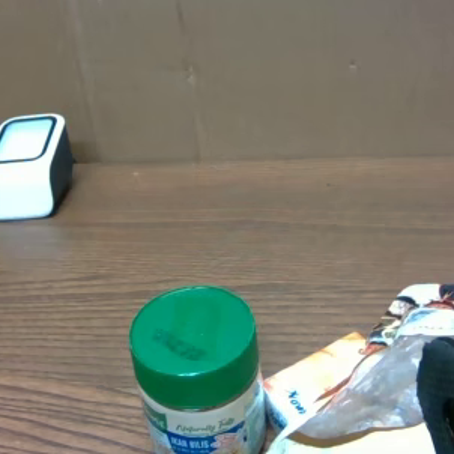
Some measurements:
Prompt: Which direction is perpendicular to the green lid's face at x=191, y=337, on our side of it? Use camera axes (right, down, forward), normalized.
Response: [-0.13, -0.83, -0.55]

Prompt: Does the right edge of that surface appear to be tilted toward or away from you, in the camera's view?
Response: Toward me

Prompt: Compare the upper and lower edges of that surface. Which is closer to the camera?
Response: The lower edge

